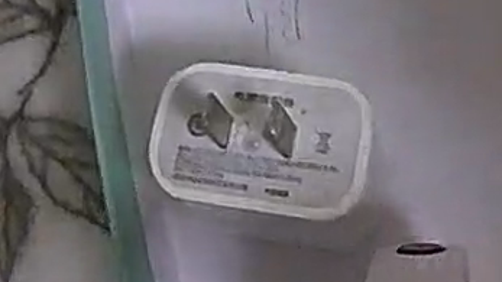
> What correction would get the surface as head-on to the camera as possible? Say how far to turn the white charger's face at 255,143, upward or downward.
Turn it down by 14 degrees
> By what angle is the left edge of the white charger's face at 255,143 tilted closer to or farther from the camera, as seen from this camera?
Farther by 12 degrees
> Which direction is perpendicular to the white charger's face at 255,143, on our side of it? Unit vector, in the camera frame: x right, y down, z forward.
x=-0.21, y=-0.24, z=-0.95
